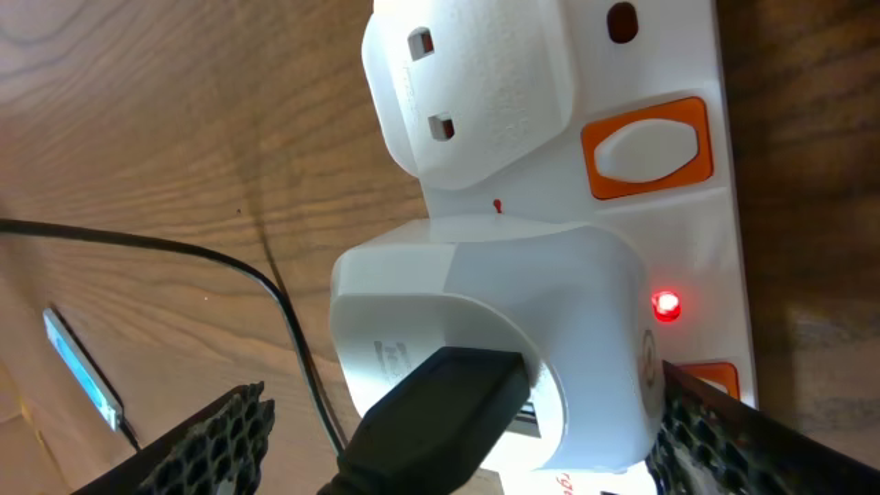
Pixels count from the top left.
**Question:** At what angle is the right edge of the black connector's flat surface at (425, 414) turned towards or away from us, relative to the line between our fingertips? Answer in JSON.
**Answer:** {"direction": "towards", "degrees": 11}

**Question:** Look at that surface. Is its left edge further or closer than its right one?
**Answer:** further

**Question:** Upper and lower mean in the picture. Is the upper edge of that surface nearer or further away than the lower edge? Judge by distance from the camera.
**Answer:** further away

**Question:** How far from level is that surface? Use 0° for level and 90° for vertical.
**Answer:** 89°

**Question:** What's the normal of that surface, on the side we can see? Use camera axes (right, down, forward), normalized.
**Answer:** [-0.19, -0.95, -0.24]

